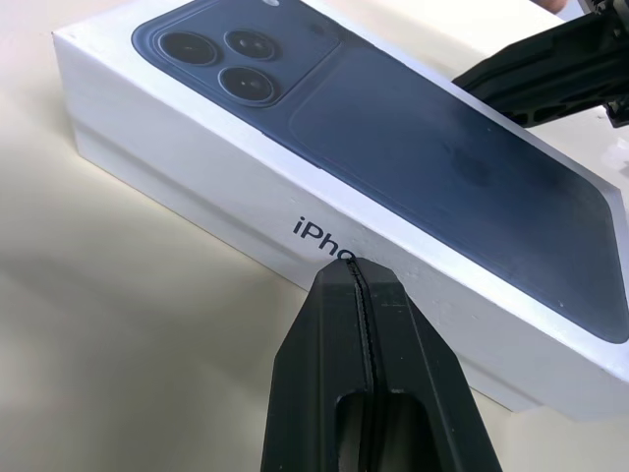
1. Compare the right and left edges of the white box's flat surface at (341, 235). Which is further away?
left
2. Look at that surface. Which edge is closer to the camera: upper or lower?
upper
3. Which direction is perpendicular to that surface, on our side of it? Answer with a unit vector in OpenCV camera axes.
x=-0.40, y=0.67, z=-0.62
